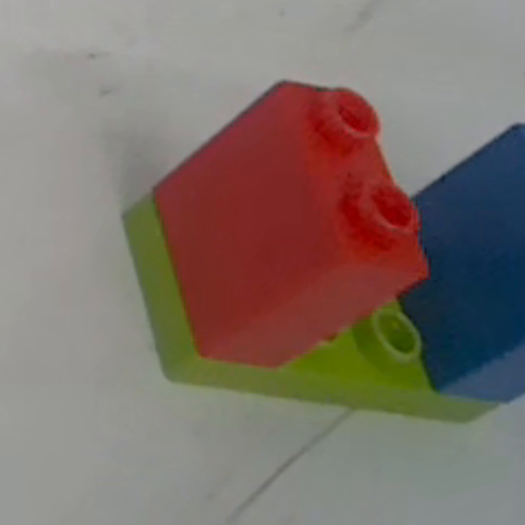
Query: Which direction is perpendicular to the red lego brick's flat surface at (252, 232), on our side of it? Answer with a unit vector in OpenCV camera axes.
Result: [-0.77, -0.05, -0.64]
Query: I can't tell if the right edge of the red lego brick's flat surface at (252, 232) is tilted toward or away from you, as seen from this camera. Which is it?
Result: Toward me.
